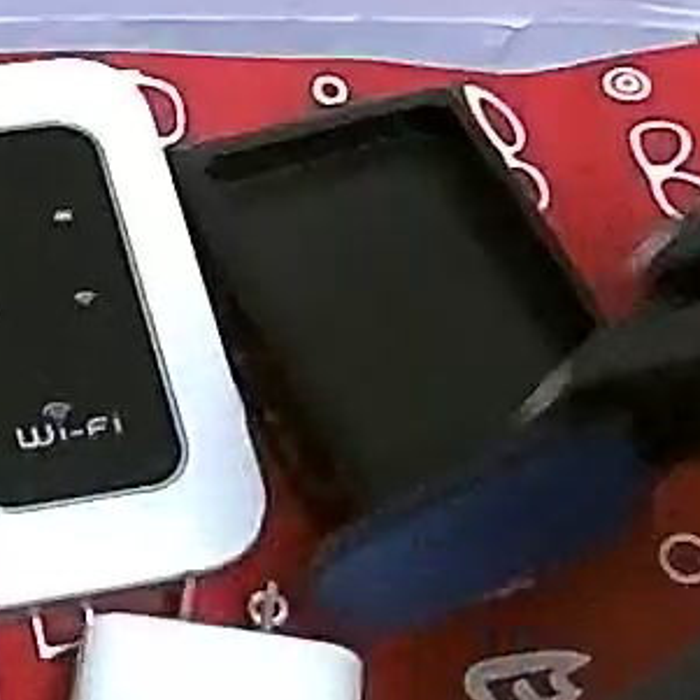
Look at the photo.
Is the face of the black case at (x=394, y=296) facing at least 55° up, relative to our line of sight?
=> No
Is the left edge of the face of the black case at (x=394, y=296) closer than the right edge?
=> Yes
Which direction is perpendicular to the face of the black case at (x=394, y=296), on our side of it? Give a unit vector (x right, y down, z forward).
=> [0.17, -0.61, -0.77]
